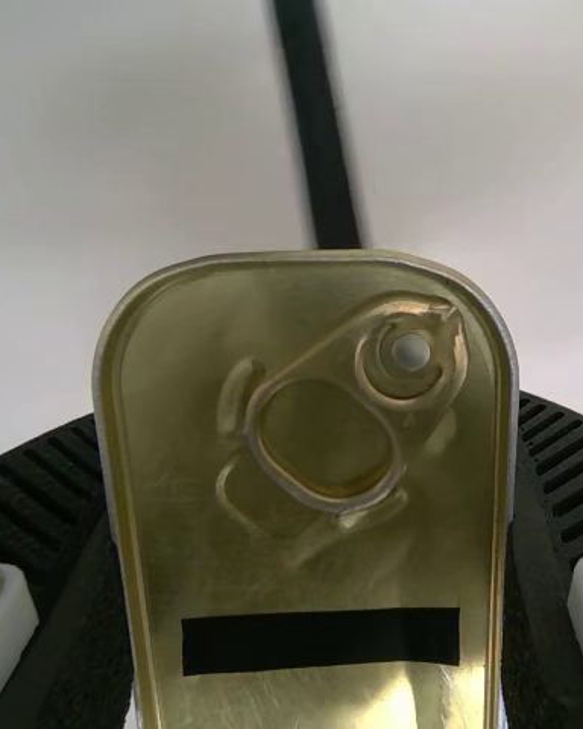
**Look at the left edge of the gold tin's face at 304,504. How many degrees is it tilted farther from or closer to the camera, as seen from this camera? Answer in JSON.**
{"direction": "farther", "degrees": 4}

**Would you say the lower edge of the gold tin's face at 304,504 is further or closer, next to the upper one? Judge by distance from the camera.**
further

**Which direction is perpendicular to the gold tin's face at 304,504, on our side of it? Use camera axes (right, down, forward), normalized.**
(-0.10, 0.16, -0.98)

